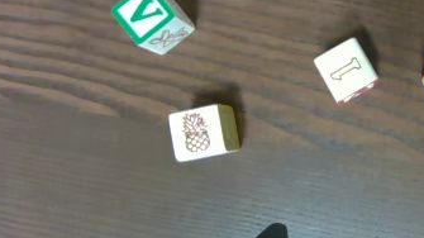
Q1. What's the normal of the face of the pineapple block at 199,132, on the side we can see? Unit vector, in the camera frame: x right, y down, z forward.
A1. x=-0.34, y=-0.03, z=-0.94

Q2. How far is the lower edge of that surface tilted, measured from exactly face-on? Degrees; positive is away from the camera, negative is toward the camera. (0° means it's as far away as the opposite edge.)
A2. 0

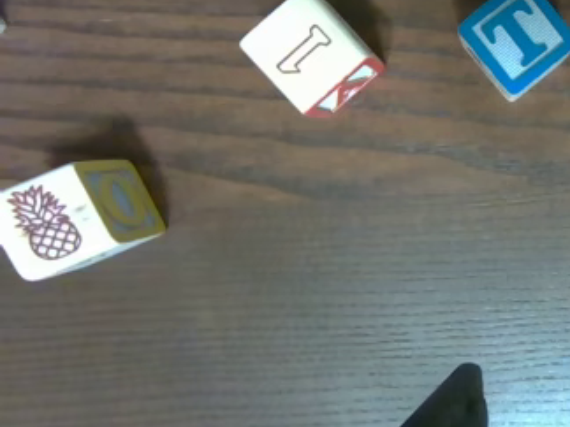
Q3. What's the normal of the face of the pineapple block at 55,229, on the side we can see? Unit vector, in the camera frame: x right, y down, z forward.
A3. x=-0.32, y=0.12, z=-0.94

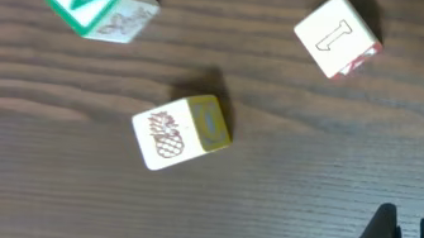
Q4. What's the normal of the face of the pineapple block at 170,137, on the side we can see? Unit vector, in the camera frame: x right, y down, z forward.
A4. x=-0.47, y=0.09, z=-0.88

